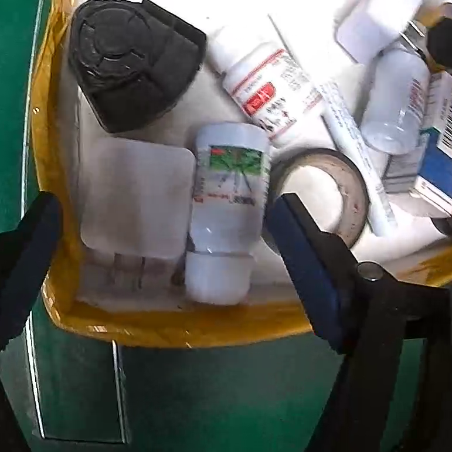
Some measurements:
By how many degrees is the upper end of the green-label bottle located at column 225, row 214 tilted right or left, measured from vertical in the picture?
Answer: Right by 7°
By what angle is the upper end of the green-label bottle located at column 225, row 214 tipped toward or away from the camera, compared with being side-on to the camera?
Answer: Toward by 4°
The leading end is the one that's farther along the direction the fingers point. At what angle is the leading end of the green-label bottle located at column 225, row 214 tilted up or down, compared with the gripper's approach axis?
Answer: Up by 62°
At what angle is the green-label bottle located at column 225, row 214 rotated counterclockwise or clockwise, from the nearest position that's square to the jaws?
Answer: Clockwise by 8°
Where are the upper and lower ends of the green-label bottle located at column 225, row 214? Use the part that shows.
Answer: column 235, row 122 and column 212, row 305
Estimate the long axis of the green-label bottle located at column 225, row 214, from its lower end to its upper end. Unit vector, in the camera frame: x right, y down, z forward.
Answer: [0.11, -0.99, -0.10]
